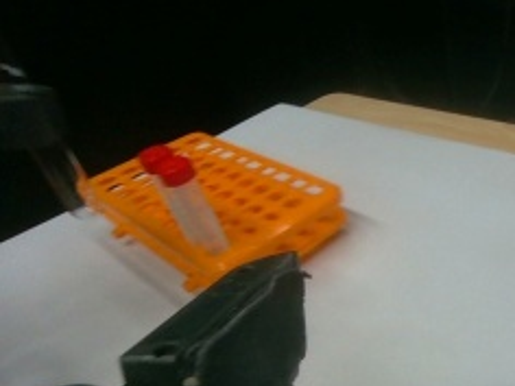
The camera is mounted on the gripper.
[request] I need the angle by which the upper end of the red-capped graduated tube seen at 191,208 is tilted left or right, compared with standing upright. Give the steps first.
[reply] Ends: upper 166,158; lower 216,255
Axis, lower to upper (right, down, forward): (-0.25, -0.76, -0.60)
Up: (-0.33, -0.82, -0.46)
Result: 2° right
